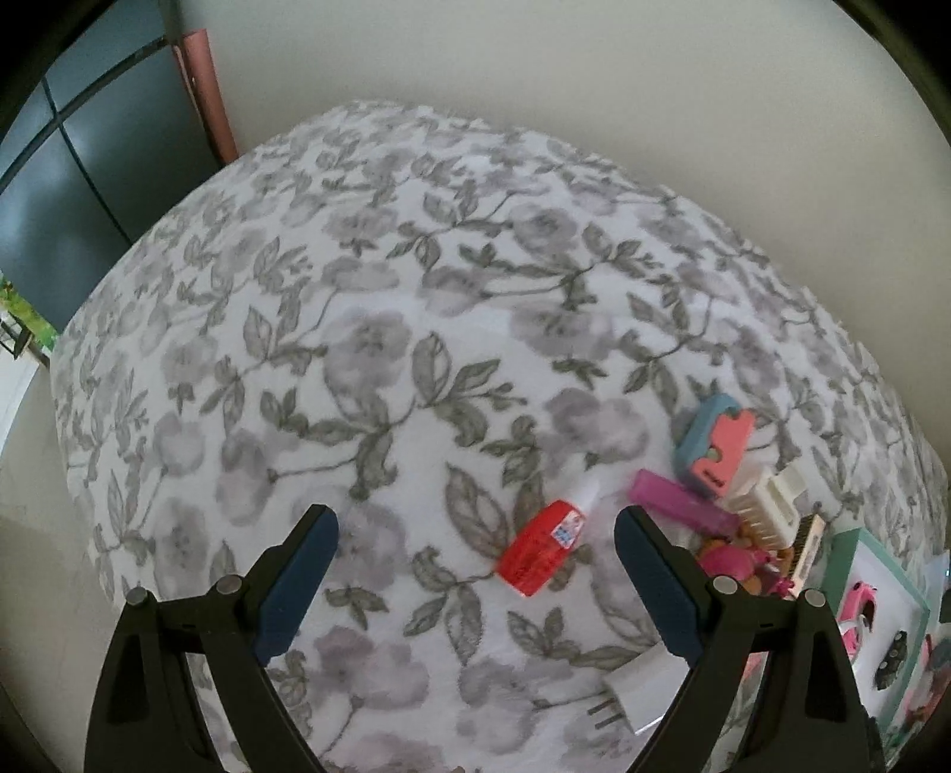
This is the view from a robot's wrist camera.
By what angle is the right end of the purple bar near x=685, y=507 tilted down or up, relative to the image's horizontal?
down by 26 deg
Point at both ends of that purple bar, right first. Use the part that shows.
x=736, y=532 and x=632, y=482
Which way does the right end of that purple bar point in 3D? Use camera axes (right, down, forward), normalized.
(0.88, 0.41, -0.24)
